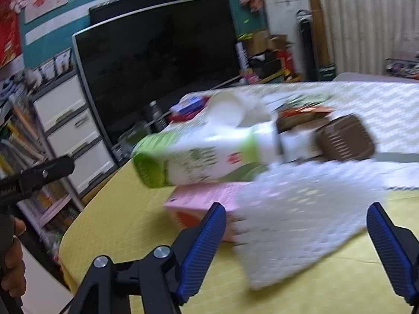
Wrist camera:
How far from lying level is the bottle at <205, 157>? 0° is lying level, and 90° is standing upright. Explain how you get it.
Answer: Ends: right <278, 148>; left <132, 165>
Axis, left to right (right, down, forward): x=0.98, y=-0.12, z=-0.19
Up: x=-0.33, y=-0.81, z=-0.48
Result: 8°.
